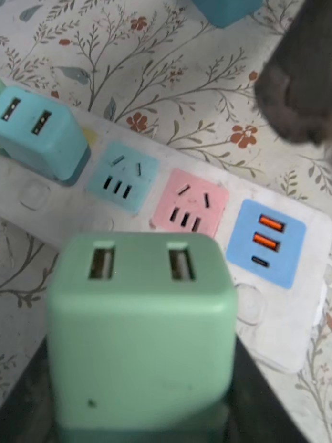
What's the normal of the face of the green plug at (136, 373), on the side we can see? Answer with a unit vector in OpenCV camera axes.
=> [0.07, 0.45, -0.89]
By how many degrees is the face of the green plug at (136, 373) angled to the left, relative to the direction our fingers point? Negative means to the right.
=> 1
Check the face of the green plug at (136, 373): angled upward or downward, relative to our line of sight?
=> Down
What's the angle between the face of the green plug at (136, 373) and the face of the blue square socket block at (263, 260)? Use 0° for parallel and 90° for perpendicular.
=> 40°
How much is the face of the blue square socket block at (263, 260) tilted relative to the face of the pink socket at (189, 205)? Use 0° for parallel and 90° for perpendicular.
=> 0°
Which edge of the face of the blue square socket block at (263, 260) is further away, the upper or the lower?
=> Upper
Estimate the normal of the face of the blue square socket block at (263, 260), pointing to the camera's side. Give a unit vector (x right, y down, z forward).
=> [0.01, -0.24, -0.97]
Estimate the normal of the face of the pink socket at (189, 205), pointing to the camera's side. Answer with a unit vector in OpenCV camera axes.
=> [0.01, -0.24, -0.97]
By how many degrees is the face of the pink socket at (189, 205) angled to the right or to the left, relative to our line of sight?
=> Right by 5°
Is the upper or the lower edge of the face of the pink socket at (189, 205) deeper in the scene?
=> Upper
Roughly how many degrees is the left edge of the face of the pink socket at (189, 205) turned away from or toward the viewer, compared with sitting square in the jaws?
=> Away by 4°
